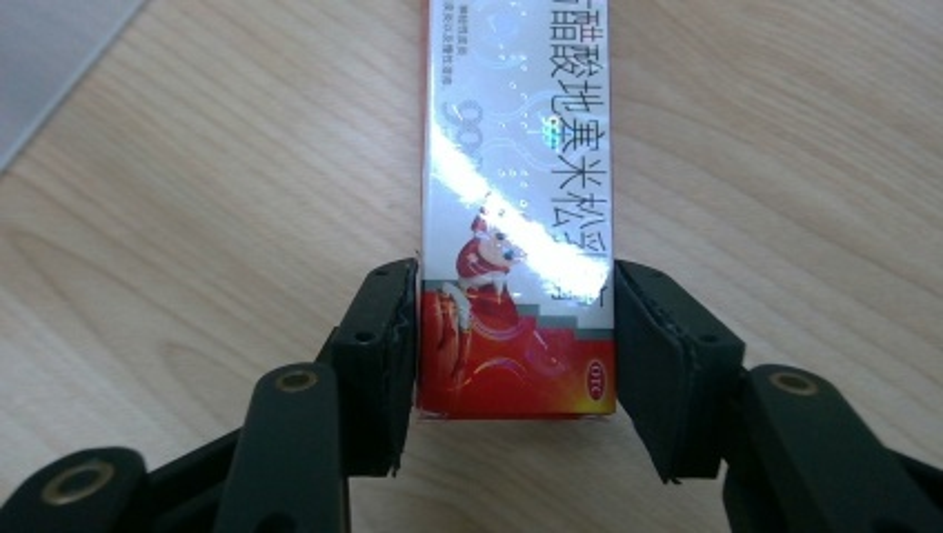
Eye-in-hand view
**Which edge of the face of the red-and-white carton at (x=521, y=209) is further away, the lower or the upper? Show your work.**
Normal (right, down, forward): [-0.01, -0.09, -1.00]
Result: Upper.

